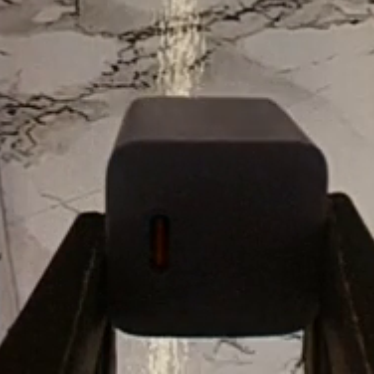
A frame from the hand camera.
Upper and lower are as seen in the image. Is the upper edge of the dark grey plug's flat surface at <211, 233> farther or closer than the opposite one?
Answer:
closer
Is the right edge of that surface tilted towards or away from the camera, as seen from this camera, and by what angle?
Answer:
2° away from the camera
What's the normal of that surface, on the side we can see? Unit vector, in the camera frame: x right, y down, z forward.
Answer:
[0.00, 0.24, -0.97]
